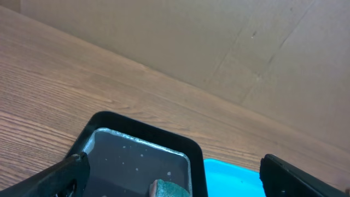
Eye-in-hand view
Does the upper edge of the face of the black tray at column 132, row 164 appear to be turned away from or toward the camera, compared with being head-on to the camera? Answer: Away
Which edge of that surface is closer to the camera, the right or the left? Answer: Left
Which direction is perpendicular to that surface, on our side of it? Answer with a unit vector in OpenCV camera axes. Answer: [0.40, -0.76, -0.52]
